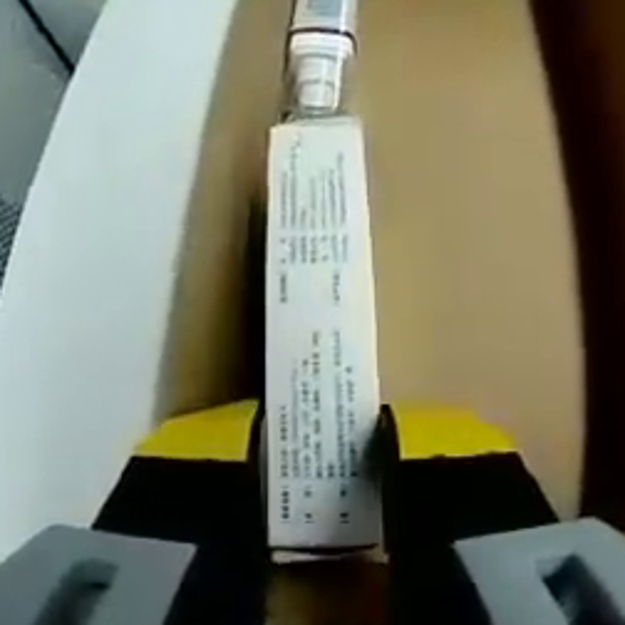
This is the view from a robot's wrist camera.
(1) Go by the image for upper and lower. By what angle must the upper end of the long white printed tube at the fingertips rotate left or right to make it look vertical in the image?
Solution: 0°
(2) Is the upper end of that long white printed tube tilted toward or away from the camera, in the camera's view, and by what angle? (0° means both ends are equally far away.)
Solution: Away from the camera by 16°
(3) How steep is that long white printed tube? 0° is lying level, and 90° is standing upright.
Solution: 3°
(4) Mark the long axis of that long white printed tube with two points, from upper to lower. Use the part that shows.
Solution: (321, 117) and (320, 550)
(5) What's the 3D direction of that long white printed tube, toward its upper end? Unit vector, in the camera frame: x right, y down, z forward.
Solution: (0.01, -0.96, 0.27)
